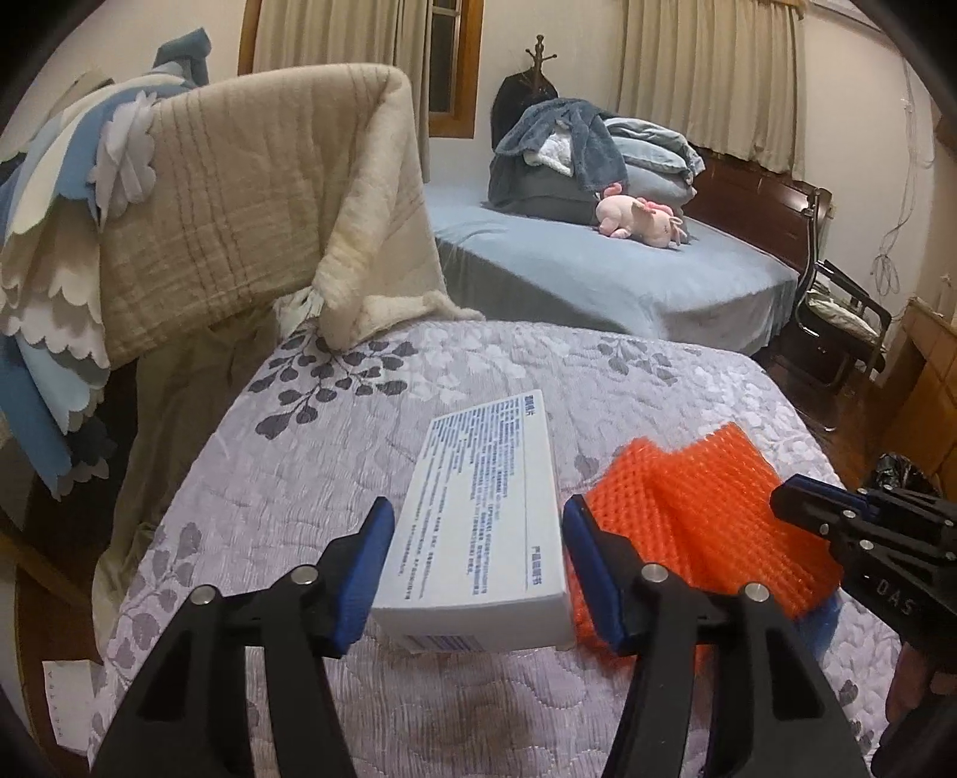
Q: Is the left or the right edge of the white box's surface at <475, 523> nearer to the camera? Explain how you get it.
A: Normal (right, down, forward): x=-0.28, y=-0.87, z=-0.41
Result: The right edge
